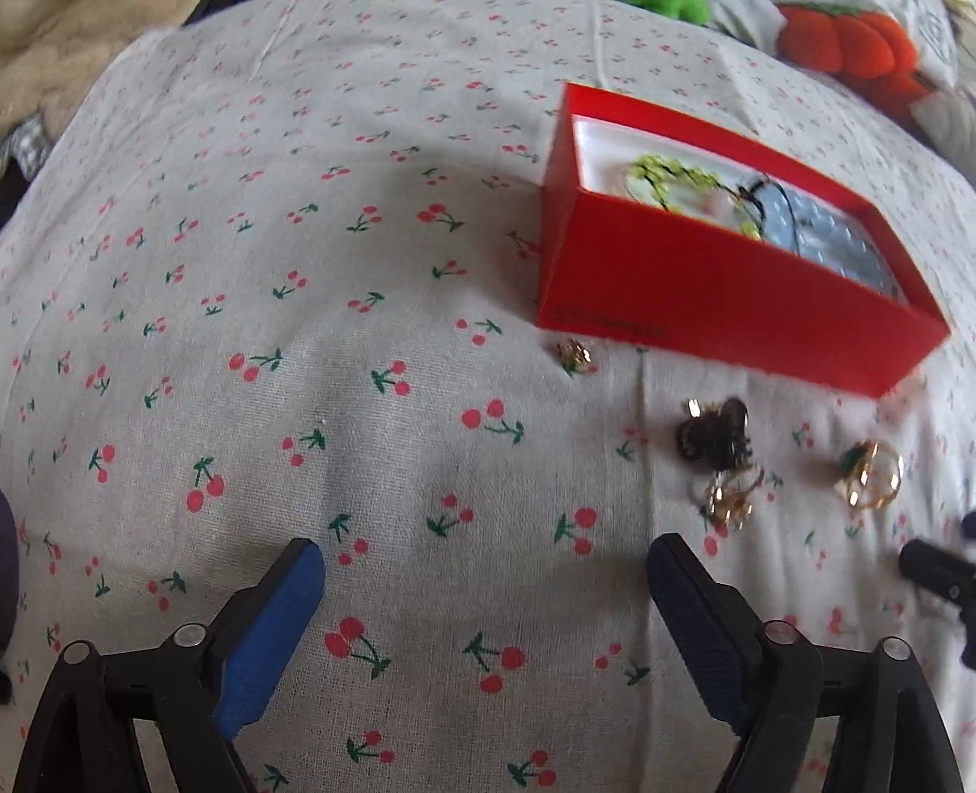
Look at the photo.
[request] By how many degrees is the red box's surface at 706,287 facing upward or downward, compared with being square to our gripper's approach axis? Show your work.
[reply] Normal (right, down, forward): (-0.11, 0.83, -0.54)
Fingers: (-0.01, -0.24, 0.97)
Result: 44° downward.
